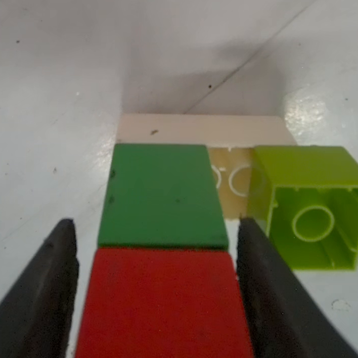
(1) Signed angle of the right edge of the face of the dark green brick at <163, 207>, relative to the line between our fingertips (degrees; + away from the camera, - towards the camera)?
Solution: 2
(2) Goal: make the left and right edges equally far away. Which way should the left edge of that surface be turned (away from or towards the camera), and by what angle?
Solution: turn it 3 deg away from the camera
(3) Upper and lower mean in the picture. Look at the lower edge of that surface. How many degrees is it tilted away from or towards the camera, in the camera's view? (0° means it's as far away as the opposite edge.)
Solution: 47 deg towards
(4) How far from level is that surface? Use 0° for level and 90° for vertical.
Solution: 89 deg
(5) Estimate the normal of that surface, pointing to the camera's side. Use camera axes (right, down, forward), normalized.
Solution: (0.05, -0.77, -0.63)
